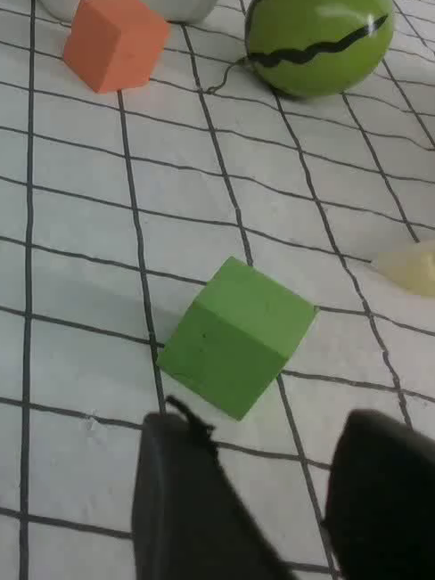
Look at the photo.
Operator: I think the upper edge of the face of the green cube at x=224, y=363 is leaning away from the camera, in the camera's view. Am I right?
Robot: no
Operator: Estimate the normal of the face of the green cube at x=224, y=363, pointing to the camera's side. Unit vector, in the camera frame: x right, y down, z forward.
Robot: x=-0.33, y=0.45, z=-0.83
